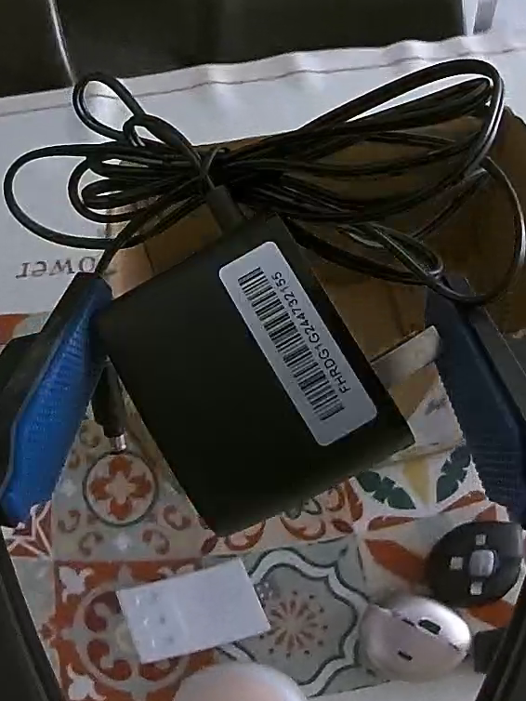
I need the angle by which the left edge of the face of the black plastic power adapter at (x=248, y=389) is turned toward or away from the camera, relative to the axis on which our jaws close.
away from the camera by 5 degrees

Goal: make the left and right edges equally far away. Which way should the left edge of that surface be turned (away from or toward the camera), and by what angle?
turn it toward the camera by 6 degrees

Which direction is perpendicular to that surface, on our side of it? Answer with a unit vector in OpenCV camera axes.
x=-0.08, y=0.01, z=-1.00

